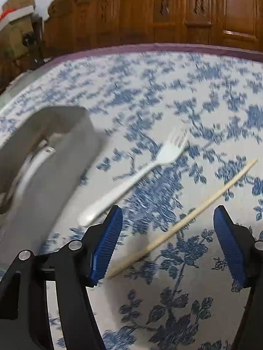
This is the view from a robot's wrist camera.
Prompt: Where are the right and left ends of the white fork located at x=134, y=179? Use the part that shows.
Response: x=191, y=135 and x=78, y=223

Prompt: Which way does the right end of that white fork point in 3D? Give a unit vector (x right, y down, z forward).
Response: x=0.77, y=-0.59, z=0.24

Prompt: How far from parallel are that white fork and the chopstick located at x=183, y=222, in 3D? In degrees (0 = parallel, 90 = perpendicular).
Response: 7°.

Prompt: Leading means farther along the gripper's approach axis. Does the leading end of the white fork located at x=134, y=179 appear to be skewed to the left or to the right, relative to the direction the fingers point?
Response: Right.

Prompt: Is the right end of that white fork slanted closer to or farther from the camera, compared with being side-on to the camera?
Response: Farther.

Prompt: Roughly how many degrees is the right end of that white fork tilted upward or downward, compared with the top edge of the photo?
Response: Up by 38°.

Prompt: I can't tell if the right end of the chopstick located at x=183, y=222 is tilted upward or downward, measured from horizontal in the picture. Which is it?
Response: Up.

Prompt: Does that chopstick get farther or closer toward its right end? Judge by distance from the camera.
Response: Farther.

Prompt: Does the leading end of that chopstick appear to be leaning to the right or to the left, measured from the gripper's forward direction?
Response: Right.

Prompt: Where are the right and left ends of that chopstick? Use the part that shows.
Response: x=256, y=158 and x=104, y=277

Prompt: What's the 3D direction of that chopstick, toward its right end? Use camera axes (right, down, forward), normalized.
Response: x=0.84, y=-0.52, z=0.16

